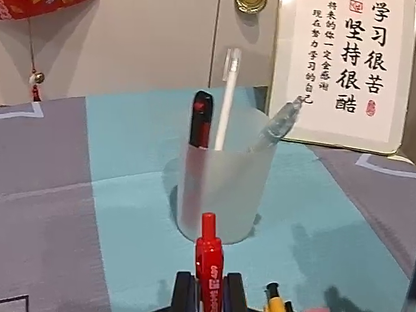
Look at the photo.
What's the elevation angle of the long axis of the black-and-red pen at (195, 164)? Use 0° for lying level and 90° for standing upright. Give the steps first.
Ends: upper (205, 91); lower (187, 236)
Axis, lower to upper (right, down, forward): [0.12, -0.78, -0.62]
Up: [0.10, -0.80, -0.58]
Result: 88°
